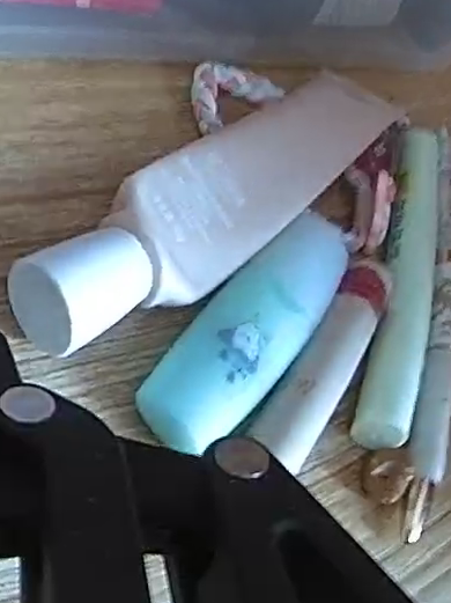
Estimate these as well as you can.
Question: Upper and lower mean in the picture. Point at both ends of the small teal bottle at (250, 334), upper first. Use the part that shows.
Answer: (331, 222) and (161, 440)

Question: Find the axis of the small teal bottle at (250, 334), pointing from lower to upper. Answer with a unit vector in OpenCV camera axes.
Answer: (0.51, -0.59, 0.63)

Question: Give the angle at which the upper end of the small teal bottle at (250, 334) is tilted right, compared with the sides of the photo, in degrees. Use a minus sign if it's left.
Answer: 38

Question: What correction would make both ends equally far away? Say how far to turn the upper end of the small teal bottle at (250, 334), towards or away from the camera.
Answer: Turn it 40° towards the camera.

